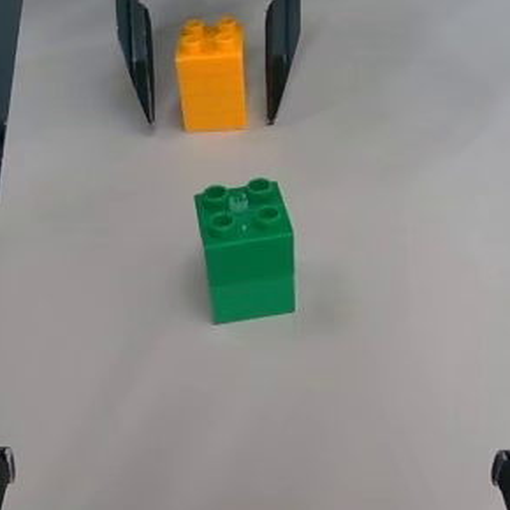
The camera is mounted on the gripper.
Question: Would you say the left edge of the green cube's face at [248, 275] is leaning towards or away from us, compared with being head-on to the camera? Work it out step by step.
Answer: Normal (right, down, forward): (0.17, 0.61, -0.78)
Result: Towards us.

